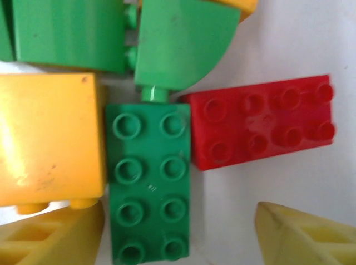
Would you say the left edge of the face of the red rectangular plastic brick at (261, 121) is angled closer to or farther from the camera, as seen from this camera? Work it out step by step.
Normal (right, down, forward): [0.19, 0.14, -0.97]
Result: Closer to the camera
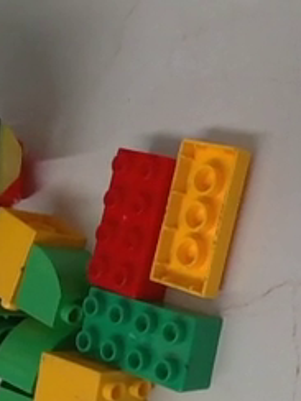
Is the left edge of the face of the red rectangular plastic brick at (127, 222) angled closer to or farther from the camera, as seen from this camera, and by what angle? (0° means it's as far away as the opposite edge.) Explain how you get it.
Normal (right, down, forward): [-0.60, -0.16, -0.78]
Result: Farther from the camera by 40 degrees
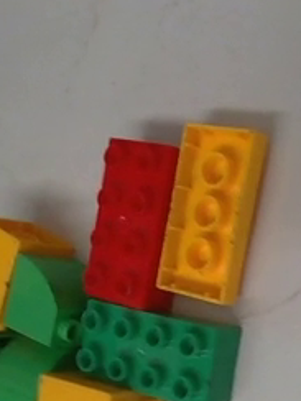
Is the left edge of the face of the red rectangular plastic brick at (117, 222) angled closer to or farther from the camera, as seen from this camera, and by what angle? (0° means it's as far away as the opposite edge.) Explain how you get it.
Normal (right, down, forward): [-0.57, -0.14, -0.81]
Result: Farther from the camera by 38 degrees
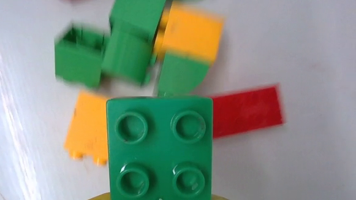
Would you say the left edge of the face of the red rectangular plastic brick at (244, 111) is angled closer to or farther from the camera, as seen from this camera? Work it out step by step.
Normal (right, down, forward): [0.20, -0.08, -0.98]
Result: Closer to the camera
